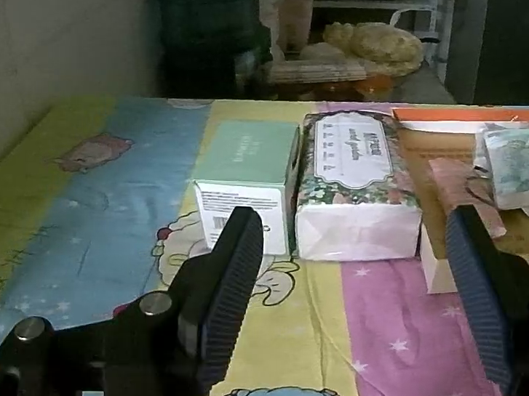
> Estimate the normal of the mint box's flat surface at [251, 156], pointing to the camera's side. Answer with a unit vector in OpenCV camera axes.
x=-0.09, y=-0.78, z=-0.61
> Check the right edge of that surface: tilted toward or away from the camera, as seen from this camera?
Toward
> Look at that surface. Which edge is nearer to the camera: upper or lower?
Lower
